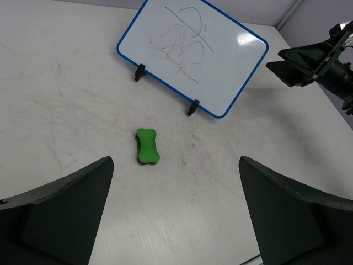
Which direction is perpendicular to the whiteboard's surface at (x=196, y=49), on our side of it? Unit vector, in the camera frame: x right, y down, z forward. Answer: (-0.02, 0.04, -1.00)
